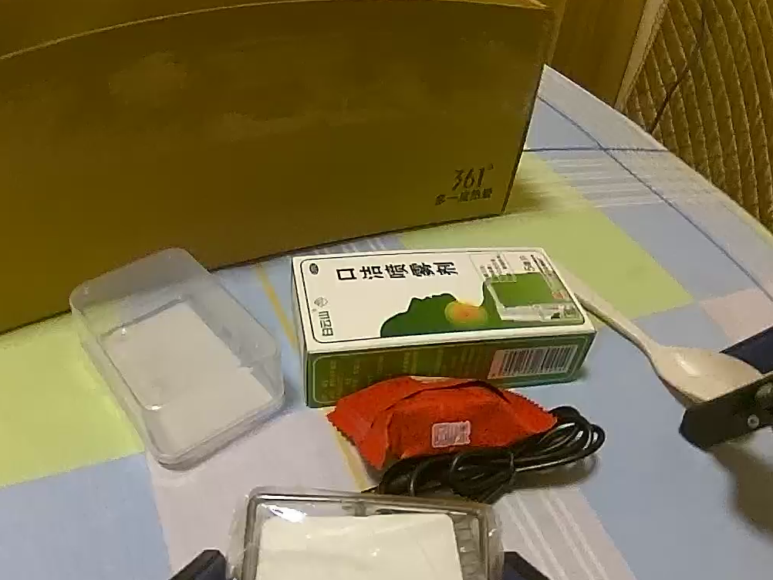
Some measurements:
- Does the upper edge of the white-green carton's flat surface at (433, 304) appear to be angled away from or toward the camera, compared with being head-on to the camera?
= Away.
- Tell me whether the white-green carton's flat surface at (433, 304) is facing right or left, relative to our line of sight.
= Right.
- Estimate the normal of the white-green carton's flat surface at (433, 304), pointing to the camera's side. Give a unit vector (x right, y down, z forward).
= x=0.10, y=-0.76, z=-0.64
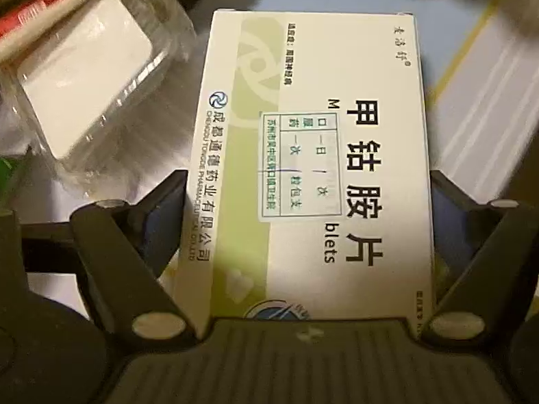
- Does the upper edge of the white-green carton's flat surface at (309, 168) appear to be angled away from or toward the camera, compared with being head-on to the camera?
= Away.
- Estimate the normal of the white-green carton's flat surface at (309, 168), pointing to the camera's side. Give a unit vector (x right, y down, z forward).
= x=-0.06, y=-0.25, z=-0.96
